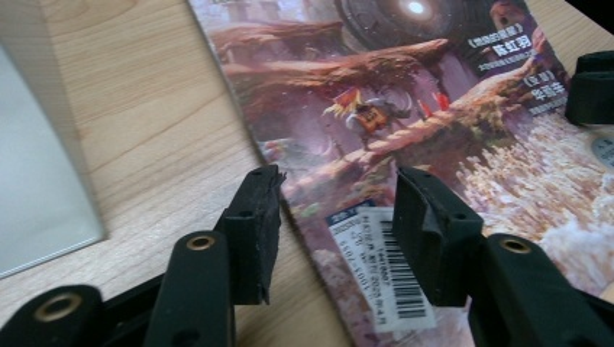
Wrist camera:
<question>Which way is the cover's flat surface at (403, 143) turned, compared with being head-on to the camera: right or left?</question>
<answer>Right.</answer>
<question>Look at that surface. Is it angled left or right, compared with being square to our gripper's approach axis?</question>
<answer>Right.</answer>
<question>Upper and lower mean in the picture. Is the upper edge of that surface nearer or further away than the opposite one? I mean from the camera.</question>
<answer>Further away.</answer>
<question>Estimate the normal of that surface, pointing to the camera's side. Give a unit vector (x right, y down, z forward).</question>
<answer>[0.21, -0.43, -0.88]</answer>
